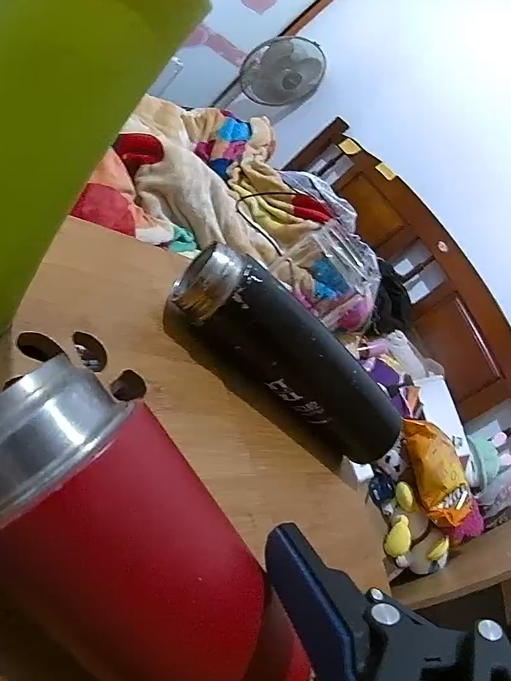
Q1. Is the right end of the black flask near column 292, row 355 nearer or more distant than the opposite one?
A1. more distant

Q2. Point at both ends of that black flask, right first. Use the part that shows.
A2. column 389, row 451 and column 186, row 267

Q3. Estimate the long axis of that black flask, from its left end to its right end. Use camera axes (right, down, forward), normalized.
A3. [0.70, 0.58, 0.41]

